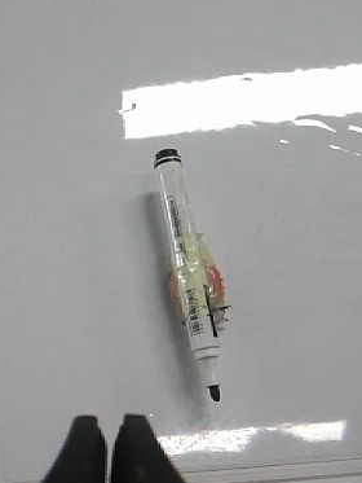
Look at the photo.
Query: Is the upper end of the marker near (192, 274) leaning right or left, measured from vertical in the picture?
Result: Left.
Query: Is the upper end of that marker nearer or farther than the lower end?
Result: Farther.
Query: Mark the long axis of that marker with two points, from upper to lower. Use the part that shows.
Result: (166, 149) and (219, 400)
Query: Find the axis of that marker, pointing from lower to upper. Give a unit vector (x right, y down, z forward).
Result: [-0.20, -0.93, 0.30]
